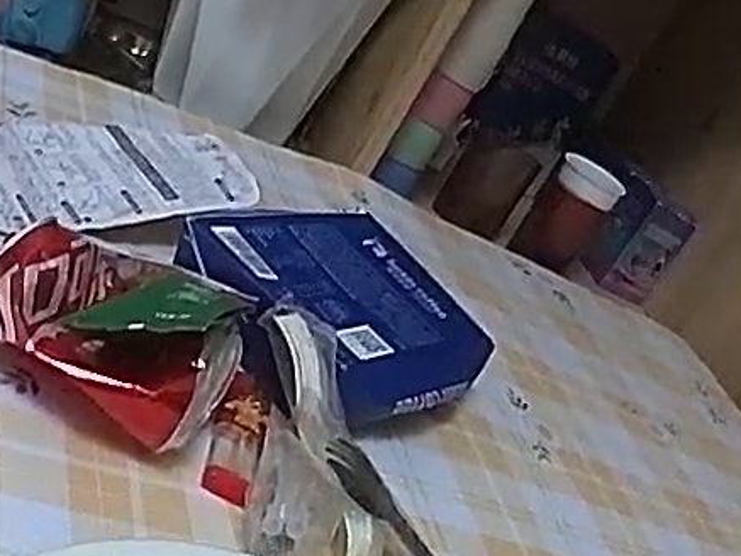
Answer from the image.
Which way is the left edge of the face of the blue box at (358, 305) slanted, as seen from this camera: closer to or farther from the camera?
closer to the camera
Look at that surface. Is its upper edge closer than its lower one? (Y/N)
N
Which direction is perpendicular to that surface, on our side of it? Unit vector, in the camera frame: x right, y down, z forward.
(0.52, -0.74, -0.44)
